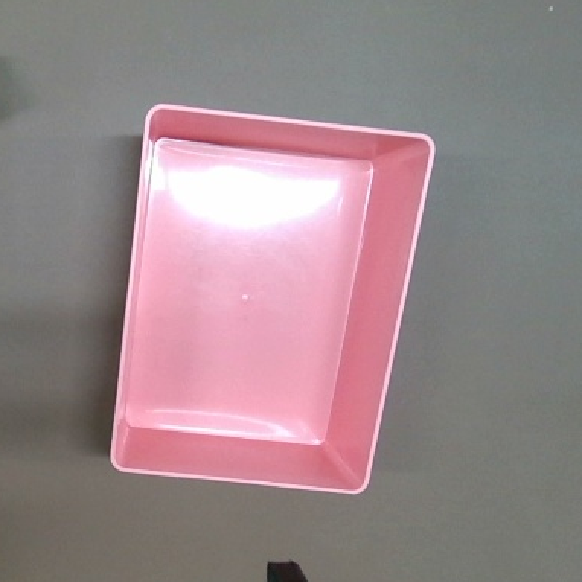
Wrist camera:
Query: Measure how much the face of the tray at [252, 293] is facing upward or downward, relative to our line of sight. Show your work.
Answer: Normal (right, down, forward): (0.24, 0.13, -0.96)
Result: Down by 8 degrees.
